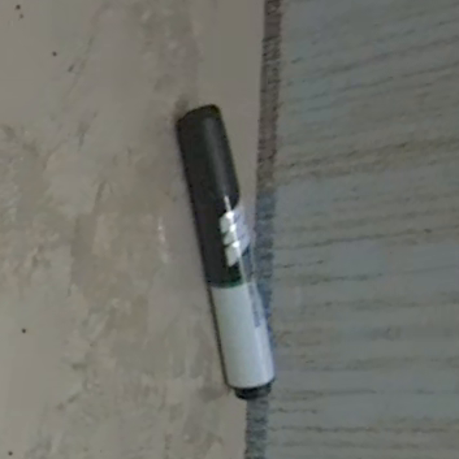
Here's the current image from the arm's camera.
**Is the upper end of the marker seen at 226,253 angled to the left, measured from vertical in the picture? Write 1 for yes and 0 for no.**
1

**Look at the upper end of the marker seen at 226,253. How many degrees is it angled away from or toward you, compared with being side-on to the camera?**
Toward by 27 degrees

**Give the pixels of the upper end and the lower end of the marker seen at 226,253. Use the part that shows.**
196,107 and 256,398

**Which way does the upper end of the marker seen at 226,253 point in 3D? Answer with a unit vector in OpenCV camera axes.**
x=-0.21, y=-0.88, z=-0.44

